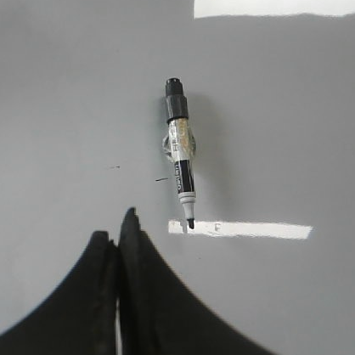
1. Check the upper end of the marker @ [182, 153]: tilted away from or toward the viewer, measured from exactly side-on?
Away
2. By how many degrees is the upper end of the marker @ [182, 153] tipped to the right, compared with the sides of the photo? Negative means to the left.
-6
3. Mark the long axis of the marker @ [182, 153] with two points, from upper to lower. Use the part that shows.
[174, 77] and [190, 228]
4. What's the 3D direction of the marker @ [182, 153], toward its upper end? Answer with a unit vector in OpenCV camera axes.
[-0.10, -0.97, 0.22]
